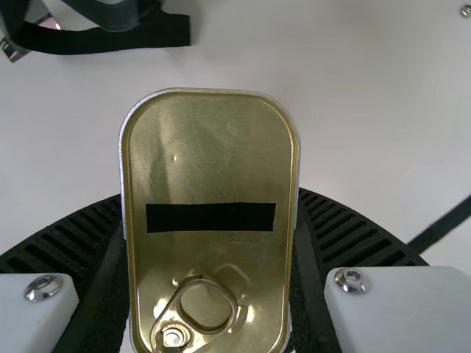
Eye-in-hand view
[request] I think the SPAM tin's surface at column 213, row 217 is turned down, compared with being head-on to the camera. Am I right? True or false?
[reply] true
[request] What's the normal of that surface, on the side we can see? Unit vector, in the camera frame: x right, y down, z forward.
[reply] [0.05, 0.09, -0.99]
